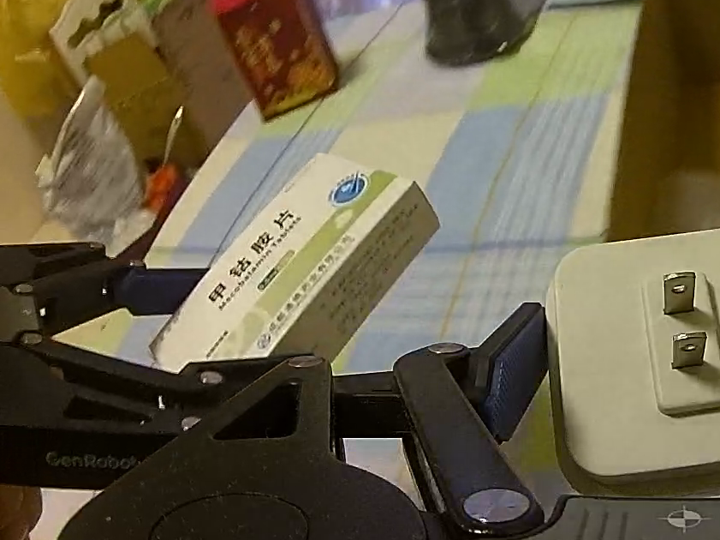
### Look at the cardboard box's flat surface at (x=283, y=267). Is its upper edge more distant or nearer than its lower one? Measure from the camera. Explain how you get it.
Normal (right, down, forward): x=-0.48, y=-0.63, z=-0.61
Result: More distant

